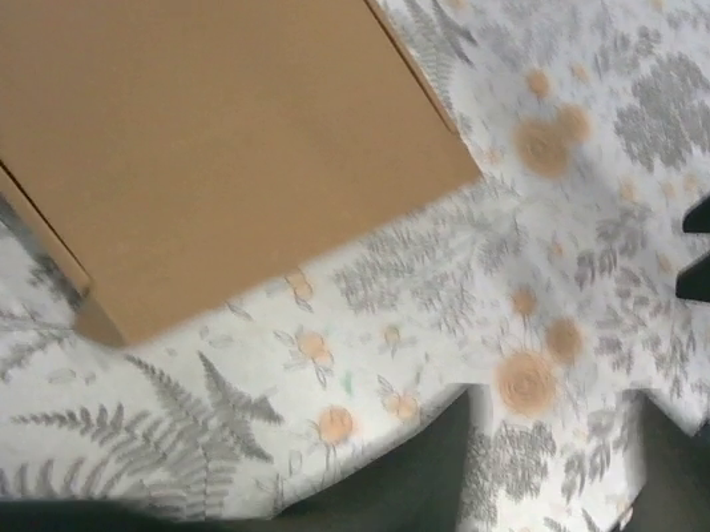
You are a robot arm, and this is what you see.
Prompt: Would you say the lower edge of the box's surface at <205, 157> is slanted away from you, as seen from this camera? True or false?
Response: false

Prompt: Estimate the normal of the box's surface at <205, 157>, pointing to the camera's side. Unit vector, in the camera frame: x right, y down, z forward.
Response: [0.20, -0.34, -0.92]

